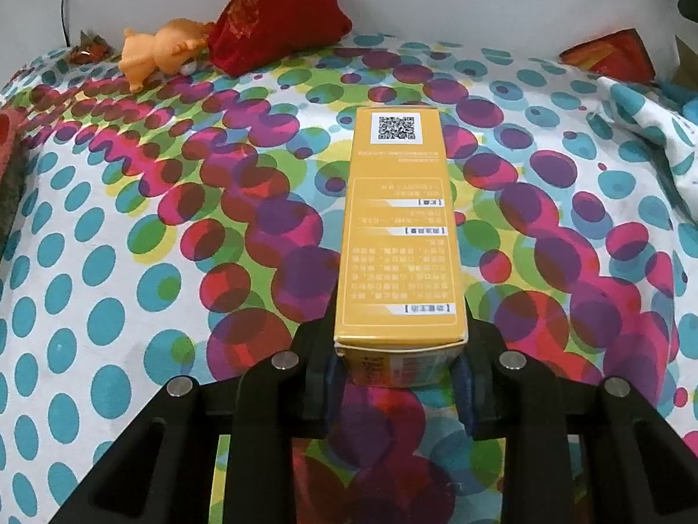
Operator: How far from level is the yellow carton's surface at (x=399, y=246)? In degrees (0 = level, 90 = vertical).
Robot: 2 degrees
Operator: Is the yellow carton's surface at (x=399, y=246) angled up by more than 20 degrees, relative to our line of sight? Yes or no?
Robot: yes
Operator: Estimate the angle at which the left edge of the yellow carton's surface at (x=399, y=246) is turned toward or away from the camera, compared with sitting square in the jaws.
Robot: 1 degree toward
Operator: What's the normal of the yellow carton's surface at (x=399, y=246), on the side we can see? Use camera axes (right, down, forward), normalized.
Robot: x=-0.10, y=-0.47, z=-0.88
